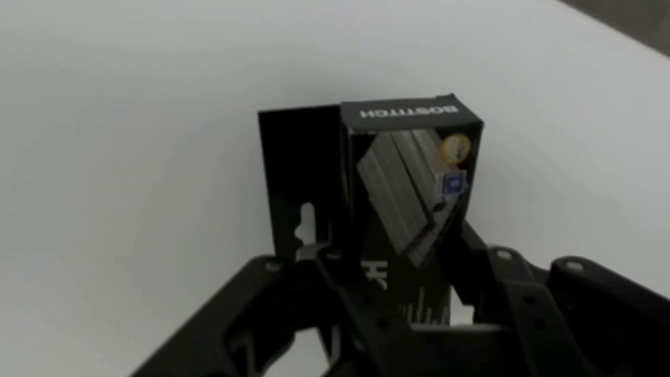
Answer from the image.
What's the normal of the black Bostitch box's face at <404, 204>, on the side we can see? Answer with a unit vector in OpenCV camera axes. [0.08, 0.45, -0.89]
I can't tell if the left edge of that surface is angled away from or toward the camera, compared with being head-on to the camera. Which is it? toward
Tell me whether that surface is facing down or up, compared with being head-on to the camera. down
